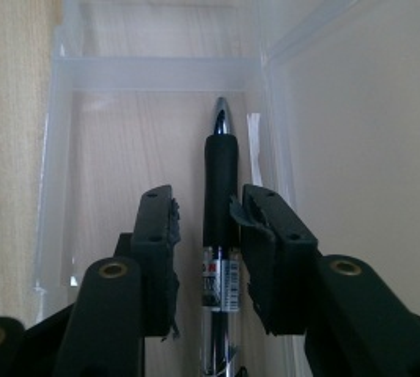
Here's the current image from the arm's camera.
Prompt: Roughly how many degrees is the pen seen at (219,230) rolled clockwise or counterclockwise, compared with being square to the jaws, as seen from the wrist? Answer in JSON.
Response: {"direction": "CW", "degrees": 2}

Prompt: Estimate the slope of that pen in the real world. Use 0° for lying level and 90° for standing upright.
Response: 1 degree.

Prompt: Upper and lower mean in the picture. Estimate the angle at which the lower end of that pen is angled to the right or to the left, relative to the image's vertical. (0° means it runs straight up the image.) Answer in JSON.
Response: {"direction": "none", "degrees": 0}

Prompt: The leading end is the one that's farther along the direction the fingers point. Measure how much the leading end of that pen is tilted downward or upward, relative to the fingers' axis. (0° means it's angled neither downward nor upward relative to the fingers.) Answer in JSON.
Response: {"direction": "up", "degrees": 59}

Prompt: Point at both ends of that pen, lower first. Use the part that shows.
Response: (218,375) and (220,98)

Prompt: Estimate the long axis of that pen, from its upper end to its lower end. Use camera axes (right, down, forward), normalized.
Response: x=-0.01, y=0.97, z=-0.23

